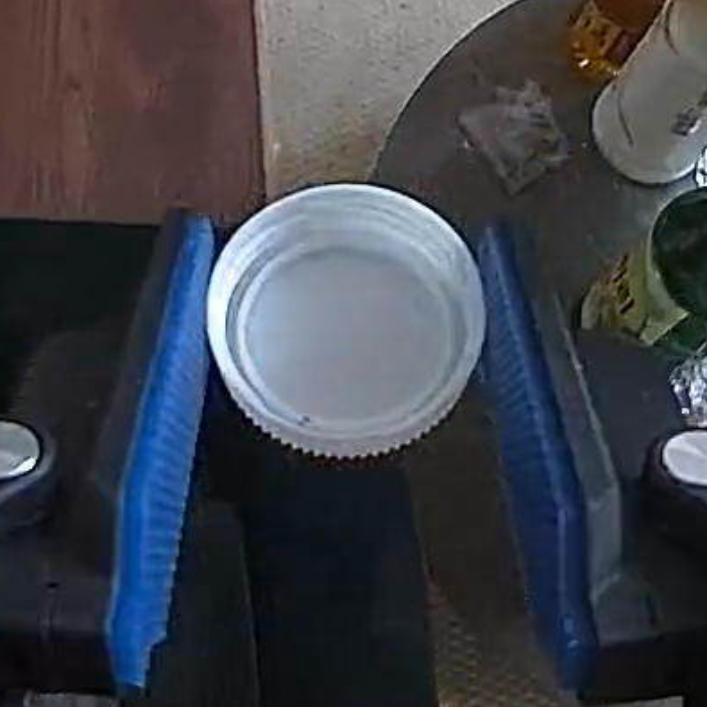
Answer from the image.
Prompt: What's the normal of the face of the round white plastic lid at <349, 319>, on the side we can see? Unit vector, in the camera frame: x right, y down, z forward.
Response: x=-0.06, y=-0.33, z=-0.94

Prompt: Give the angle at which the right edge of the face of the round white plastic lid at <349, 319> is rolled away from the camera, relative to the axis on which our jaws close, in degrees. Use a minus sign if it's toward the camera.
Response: -5

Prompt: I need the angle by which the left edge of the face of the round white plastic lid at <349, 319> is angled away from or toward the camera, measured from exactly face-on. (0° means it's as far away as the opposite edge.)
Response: away from the camera by 4°

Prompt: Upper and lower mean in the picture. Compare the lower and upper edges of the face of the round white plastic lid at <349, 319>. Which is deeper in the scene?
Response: the upper edge

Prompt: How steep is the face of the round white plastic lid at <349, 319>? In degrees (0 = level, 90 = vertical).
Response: 14°

